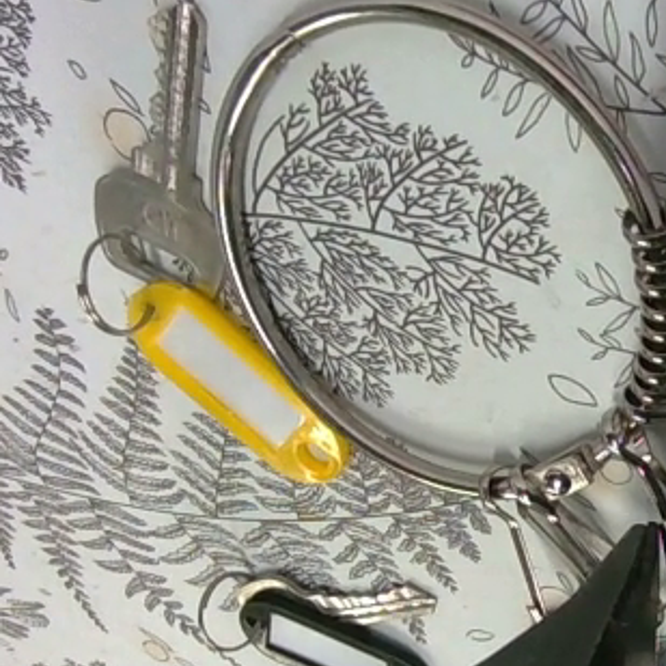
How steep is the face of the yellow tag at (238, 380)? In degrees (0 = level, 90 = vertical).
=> 1°
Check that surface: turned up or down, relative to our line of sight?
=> Down
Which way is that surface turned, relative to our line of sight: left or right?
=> Left
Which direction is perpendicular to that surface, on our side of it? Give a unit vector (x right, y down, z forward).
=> [-0.56, 0.42, -0.72]
